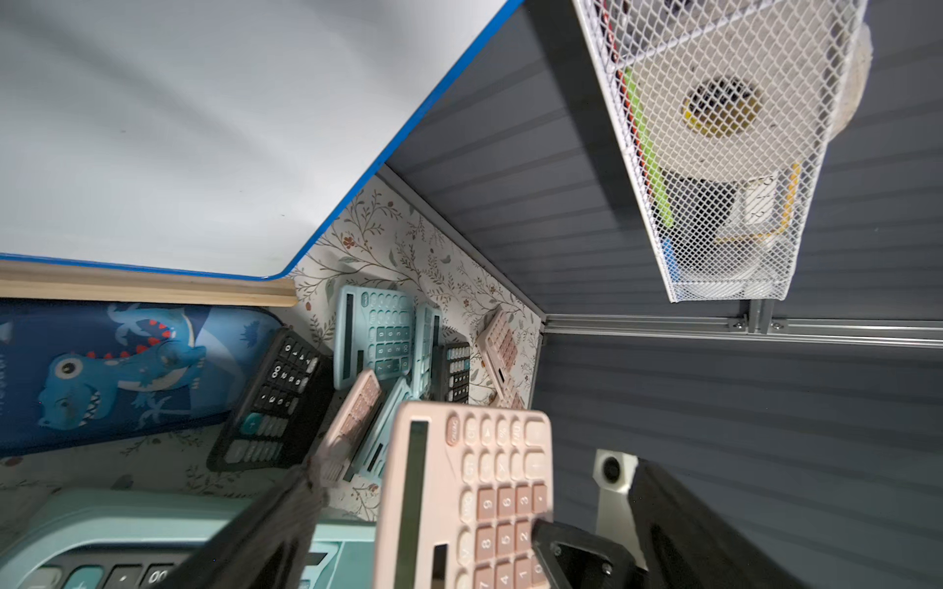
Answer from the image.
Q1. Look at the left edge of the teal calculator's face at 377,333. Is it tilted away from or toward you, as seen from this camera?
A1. Toward me

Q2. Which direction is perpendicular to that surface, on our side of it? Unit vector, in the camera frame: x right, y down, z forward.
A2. (0.86, -0.02, -0.51)

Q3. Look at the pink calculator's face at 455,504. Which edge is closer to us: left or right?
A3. The left edge

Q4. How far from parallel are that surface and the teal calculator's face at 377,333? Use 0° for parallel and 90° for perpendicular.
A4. 26°

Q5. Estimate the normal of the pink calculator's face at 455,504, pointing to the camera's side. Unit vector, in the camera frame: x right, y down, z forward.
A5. (0.56, -0.20, -0.80)

